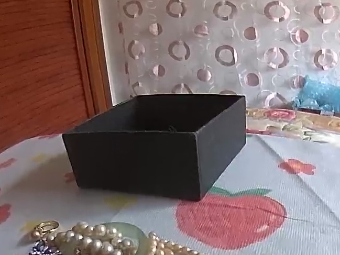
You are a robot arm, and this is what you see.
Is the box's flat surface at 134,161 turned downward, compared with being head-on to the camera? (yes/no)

Yes

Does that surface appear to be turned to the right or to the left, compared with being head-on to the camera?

Left

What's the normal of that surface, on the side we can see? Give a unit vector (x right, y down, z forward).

x=-0.44, y=0.32, z=-0.84

